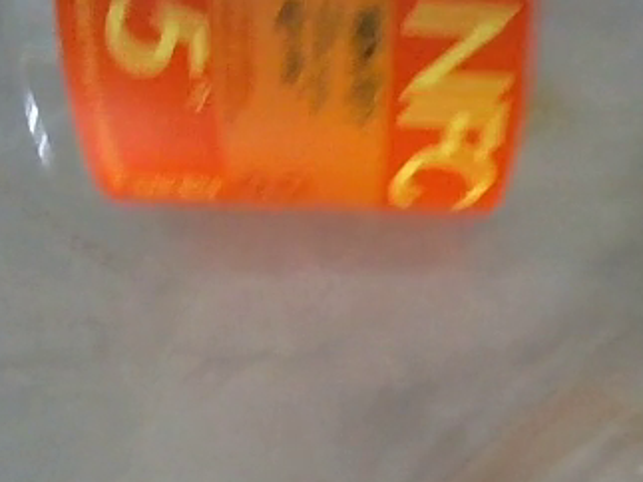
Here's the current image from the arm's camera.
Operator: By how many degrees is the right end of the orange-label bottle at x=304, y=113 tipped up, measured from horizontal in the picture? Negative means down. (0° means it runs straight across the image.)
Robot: 0
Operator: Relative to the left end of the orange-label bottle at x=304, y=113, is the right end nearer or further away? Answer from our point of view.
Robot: Nearer.
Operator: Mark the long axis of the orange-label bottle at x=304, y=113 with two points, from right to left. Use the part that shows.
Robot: x=525, y=114 and x=70, y=113
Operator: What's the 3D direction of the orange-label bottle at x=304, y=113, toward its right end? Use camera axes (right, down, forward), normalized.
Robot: x=0.99, y=0.00, z=-0.16
